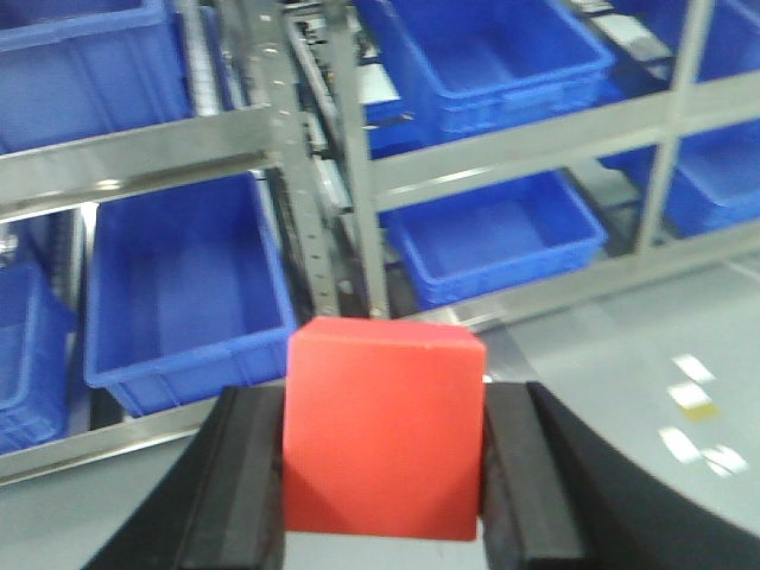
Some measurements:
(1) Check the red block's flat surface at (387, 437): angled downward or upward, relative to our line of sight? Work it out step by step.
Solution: Normal (right, down, forward): [-0.01, 0.29, -0.96]
Result: down
